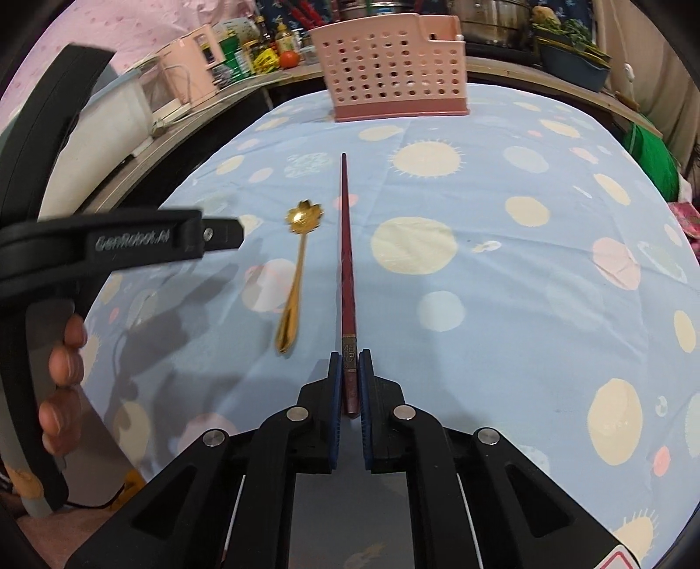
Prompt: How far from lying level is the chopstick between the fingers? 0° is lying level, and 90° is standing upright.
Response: 2°

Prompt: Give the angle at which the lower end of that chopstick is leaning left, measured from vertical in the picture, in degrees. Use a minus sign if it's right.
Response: -2

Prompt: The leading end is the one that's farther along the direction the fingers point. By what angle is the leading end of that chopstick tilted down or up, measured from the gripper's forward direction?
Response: 38° up

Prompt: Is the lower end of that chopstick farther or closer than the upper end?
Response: closer

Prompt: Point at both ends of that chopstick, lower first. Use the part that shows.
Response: (x=351, y=418) and (x=343, y=152)

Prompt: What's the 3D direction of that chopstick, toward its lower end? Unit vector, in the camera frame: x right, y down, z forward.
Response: (0.03, 0.78, -0.63)

